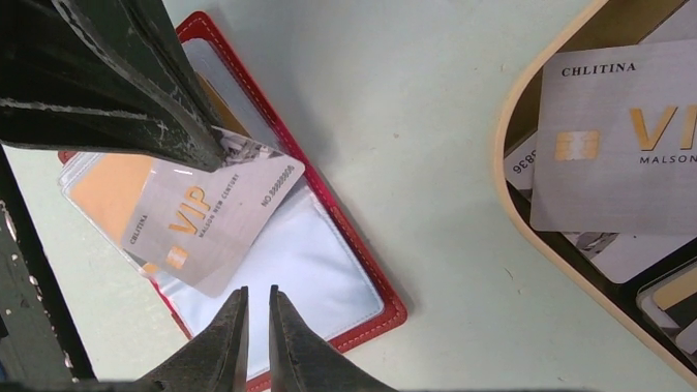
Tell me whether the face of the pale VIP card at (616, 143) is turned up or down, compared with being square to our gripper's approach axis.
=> up
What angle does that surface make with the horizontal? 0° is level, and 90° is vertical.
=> 1 degree
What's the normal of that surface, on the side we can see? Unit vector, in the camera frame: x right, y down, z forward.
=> (-0.16, 0.12, -0.98)
